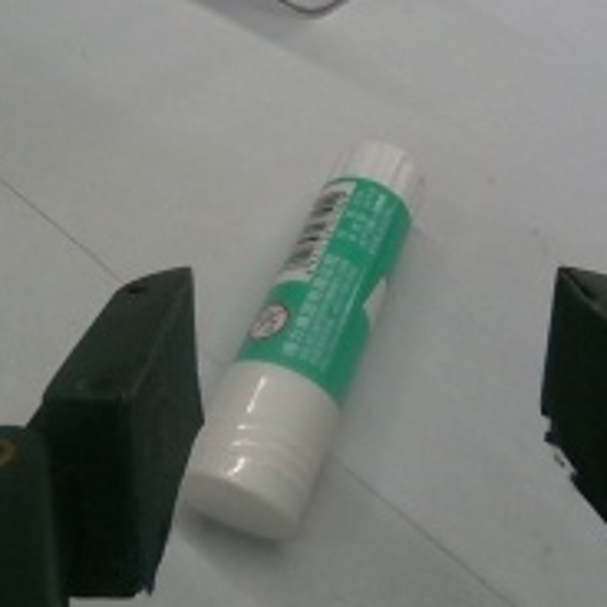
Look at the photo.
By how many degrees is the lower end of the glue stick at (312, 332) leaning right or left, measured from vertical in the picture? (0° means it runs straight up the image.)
Left by 22°.
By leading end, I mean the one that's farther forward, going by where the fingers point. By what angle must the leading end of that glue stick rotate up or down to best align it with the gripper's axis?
Turn it down by 36°.
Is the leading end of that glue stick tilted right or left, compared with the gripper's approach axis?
Right.
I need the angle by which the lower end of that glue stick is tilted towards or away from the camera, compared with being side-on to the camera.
Towards by 33°.
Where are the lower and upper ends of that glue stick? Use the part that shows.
(232, 526) and (389, 145)
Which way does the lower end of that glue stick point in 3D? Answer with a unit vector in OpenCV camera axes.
(-0.34, 0.78, -0.53)
